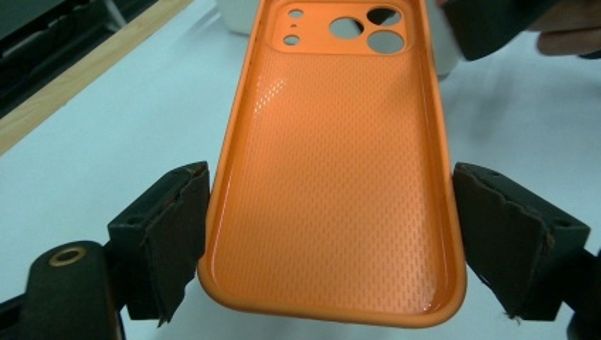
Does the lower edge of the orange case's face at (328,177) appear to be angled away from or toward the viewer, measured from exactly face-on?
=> toward the viewer
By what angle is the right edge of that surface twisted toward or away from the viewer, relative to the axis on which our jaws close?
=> 1 degree toward the viewer
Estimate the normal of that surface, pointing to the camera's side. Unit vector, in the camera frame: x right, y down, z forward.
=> x=-0.01, y=-0.49, z=-0.87
